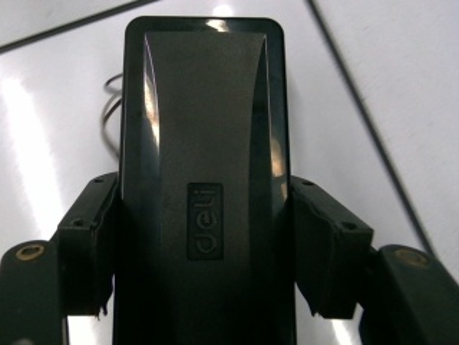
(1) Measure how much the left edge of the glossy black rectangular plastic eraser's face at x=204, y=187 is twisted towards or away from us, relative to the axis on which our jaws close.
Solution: 2° away from us
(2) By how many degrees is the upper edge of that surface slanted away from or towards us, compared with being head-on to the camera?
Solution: 5° away from us
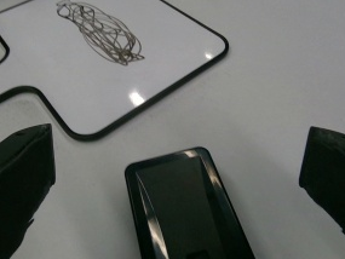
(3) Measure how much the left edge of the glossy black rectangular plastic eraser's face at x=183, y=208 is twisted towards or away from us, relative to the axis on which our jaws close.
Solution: 4° away from us
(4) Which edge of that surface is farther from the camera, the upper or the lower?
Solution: The upper edge
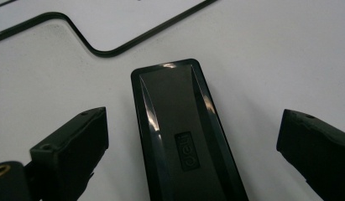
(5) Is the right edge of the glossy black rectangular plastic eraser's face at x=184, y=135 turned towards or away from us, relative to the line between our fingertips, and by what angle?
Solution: 1° towards us
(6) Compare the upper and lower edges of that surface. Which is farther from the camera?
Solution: The upper edge
